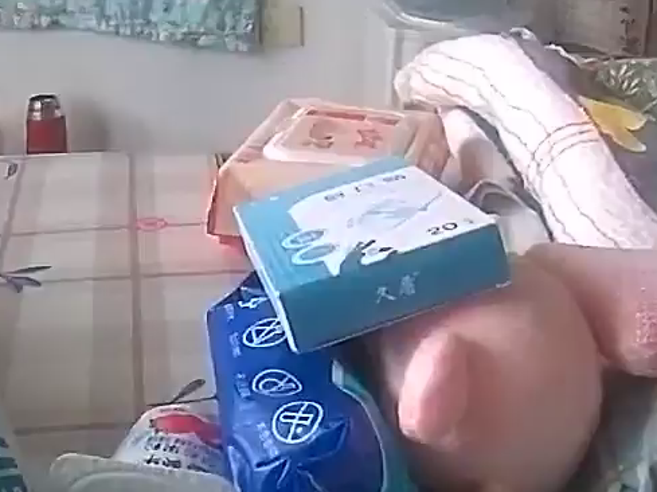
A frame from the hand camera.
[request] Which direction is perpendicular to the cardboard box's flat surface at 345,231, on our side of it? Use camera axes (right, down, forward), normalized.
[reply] x=-0.28, y=-0.91, z=-0.30
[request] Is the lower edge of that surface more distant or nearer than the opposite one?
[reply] Nearer.
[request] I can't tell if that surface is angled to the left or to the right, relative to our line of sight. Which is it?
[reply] Left.
